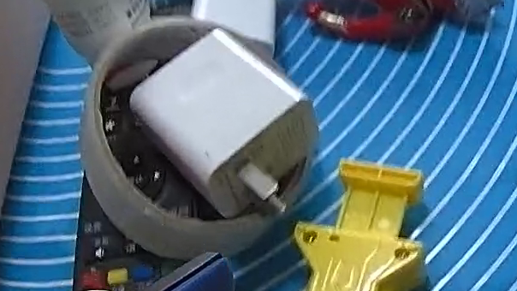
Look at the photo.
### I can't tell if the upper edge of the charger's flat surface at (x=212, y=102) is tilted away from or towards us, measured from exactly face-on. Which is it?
Away

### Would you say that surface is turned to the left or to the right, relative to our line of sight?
Left

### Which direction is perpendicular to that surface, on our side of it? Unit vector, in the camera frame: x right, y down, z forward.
[-0.20, -0.57, -0.79]

